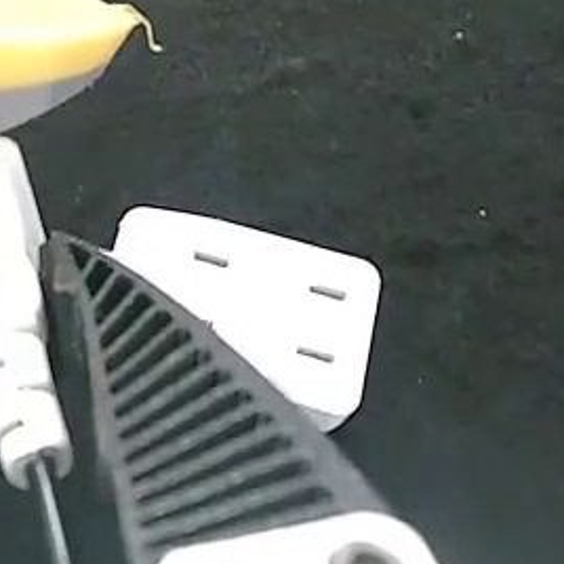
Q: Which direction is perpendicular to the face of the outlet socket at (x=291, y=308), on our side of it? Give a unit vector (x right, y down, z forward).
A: (0.20, -0.36, -0.91)
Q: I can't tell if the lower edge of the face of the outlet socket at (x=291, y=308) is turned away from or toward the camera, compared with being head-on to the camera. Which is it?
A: toward
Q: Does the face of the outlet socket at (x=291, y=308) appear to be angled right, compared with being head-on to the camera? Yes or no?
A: yes
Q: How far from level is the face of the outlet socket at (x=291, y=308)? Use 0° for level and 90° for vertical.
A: 1 deg
